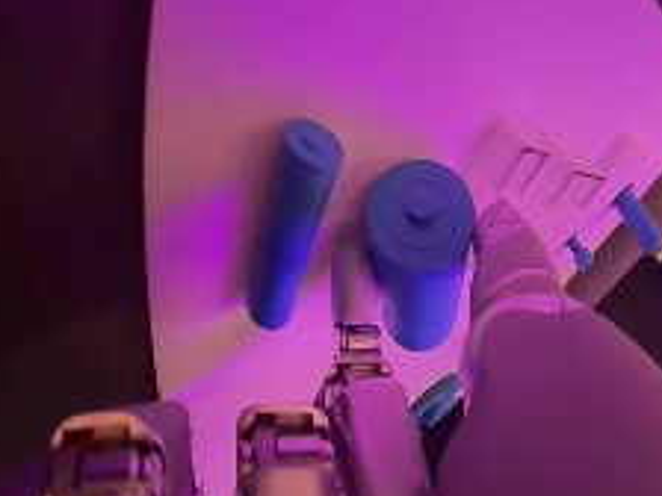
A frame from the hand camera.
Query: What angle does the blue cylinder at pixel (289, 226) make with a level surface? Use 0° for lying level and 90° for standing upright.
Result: 2 deg
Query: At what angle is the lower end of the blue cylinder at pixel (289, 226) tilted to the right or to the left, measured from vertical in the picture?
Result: 17 deg left
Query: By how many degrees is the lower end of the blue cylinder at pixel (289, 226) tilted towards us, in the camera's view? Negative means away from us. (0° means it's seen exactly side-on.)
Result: -43
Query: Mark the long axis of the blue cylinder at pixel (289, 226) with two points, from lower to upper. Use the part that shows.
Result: (261, 327) and (322, 126)
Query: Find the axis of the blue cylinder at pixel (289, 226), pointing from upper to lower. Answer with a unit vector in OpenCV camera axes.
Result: x=-0.33, y=0.68, z=0.65
